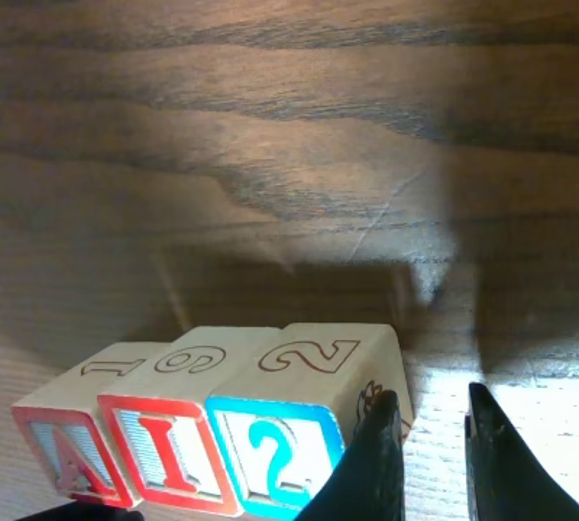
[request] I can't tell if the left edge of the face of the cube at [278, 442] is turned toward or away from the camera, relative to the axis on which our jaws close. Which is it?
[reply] away
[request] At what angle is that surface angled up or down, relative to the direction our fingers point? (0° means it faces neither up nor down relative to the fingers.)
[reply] 4° up
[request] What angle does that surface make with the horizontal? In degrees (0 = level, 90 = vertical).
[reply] 2°
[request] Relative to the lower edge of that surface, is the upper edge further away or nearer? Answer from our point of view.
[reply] nearer
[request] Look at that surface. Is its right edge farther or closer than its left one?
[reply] closer
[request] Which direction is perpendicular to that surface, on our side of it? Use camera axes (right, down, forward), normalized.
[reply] (-0.51, 0.33, -0.79)
